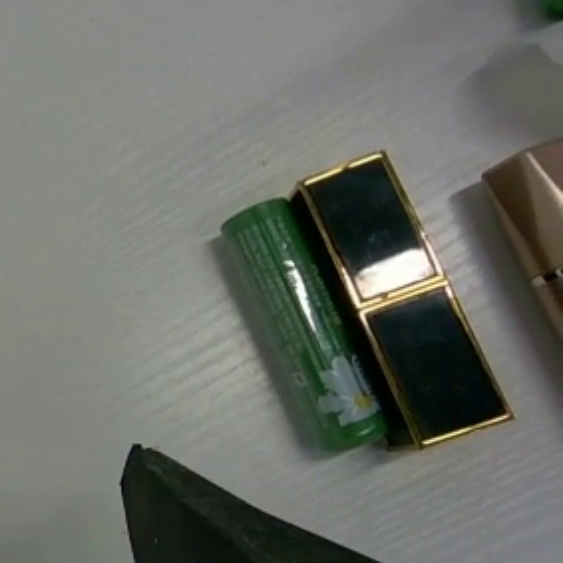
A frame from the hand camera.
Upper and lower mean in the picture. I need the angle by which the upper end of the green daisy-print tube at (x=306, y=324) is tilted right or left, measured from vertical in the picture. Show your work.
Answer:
Ends: upper (x=255, y=206); lower (x=357, y=446)
Result: left by 23 degrees
